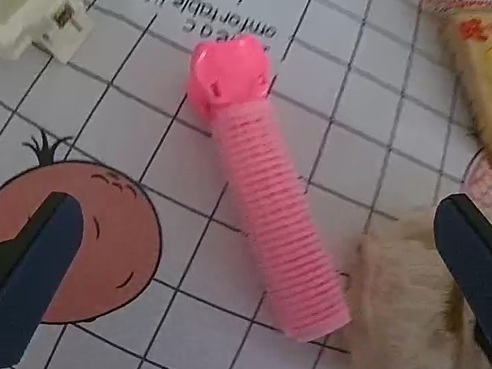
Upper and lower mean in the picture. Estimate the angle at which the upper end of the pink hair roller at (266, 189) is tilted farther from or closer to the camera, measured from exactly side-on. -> 3 degrees farther.
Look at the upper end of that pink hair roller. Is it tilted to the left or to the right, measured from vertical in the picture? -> Left.
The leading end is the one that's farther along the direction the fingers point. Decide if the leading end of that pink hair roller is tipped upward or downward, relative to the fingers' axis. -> Up.
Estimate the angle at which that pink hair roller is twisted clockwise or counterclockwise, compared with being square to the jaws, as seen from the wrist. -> 22 degrees CCW.
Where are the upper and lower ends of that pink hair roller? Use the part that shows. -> (215, 37) and (318, 338)
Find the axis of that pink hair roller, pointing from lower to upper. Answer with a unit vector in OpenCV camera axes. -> [-0.31, -0.95, 0.08]
